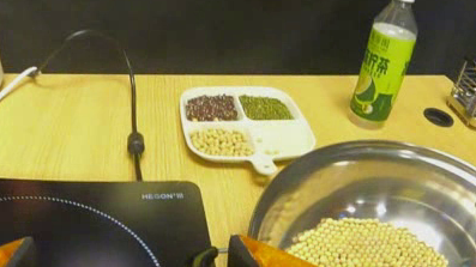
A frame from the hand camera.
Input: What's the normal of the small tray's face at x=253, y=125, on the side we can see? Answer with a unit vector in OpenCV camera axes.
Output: (0.14, -0.78, -0.61)
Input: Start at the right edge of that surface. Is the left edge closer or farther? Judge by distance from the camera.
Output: closer
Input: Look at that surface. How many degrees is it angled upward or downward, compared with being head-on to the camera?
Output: up by 53 degrees
